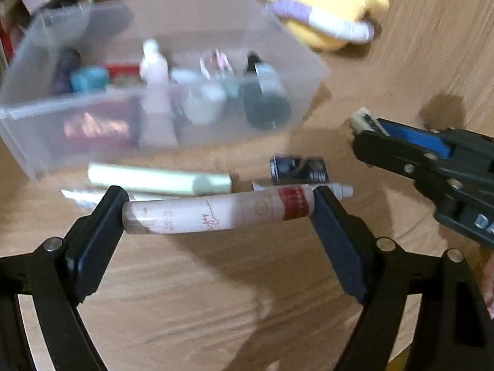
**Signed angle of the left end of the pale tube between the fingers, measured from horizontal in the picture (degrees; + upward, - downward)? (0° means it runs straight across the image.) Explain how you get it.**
Ends: left <122, 221>; right <319, 196>
Result: -7

